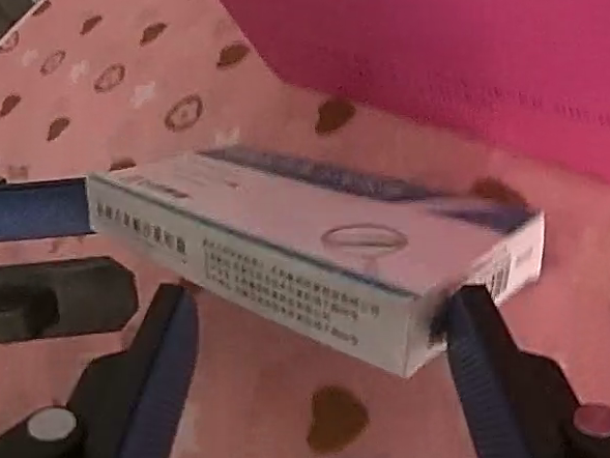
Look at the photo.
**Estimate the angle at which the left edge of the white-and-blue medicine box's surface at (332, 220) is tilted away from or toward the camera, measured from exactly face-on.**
1° toward

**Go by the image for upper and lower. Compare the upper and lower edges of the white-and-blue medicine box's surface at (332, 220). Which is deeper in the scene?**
upper

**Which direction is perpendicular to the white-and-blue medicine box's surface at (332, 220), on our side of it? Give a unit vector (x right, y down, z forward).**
(0.00, -0.93, -0.37)

